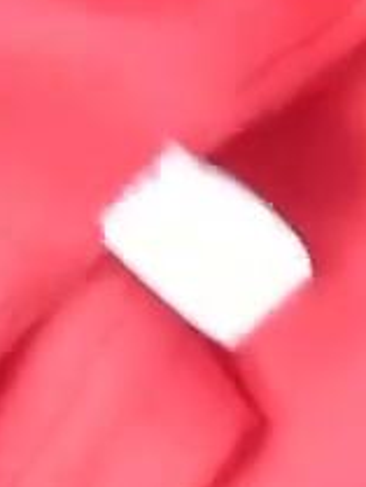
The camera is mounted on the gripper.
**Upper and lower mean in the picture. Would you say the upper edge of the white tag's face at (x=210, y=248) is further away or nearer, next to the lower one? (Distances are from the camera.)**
Nearer.

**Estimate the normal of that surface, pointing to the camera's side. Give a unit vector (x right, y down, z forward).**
x=-0.35, y=0.38, z=-0.85

